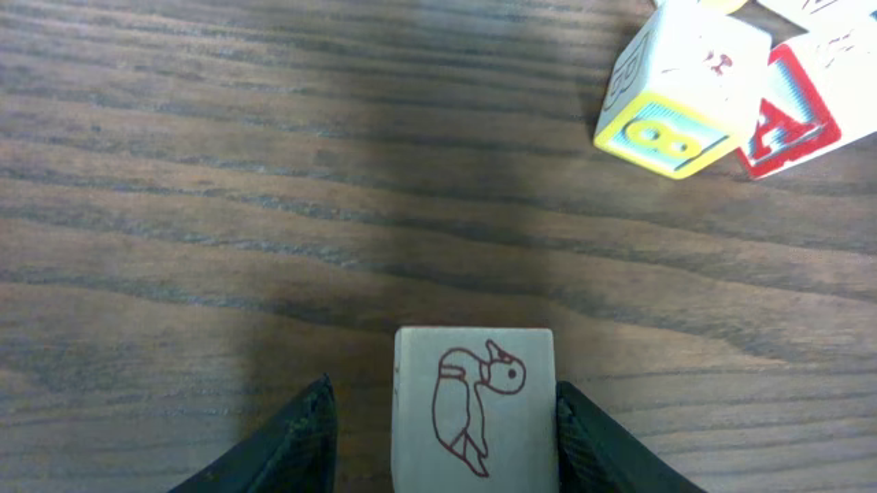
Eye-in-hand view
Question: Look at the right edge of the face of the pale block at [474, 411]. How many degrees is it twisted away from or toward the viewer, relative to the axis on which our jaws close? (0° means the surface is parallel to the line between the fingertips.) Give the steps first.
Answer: Normal (right, down, forward): x=0.11, y=-0.23, z=-0.97
Line between the fingertips: x=1.00, y=0.01, z=-0.01
Result: away by 7 deg

